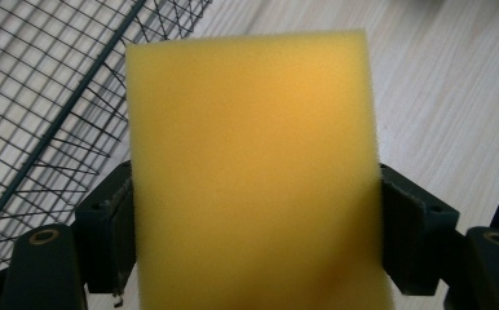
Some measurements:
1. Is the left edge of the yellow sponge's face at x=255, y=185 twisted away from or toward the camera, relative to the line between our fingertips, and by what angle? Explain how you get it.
Normal (right, down, forward): (0.10, -0.01, -0.99)
Line between the fingertips: (1.00, 0.00, 0.09)
Result: 1 degree toward
